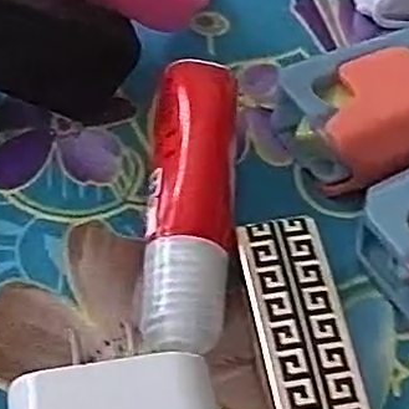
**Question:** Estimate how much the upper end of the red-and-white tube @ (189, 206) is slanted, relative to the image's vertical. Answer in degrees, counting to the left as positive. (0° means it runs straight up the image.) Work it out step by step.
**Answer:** Ends: upper (198, 61); lower (179, 352)
Result: -4

